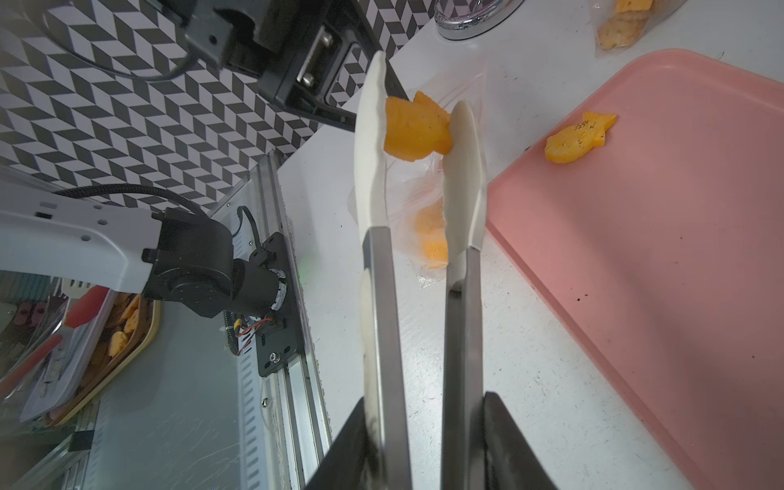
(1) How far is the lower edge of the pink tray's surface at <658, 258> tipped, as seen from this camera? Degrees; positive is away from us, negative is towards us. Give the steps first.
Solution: Normal (right, down, forward): [-0.48, -0.41, -0.77]
Result: -23
